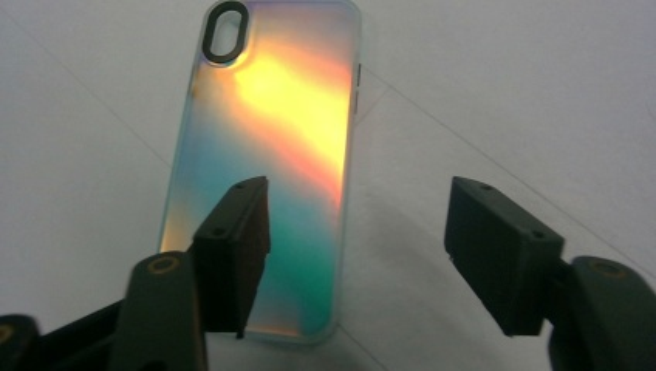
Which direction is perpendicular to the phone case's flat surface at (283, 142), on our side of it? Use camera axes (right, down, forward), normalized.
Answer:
(-0.10, -0.20, -0.97)
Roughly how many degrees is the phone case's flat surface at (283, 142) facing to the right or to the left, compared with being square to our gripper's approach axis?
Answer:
To the left by 7 deg.
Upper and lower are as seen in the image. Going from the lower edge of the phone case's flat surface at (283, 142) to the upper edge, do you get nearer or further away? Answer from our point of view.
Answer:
Further away.
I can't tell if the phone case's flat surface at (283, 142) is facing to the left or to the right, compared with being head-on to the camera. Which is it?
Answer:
To the left.
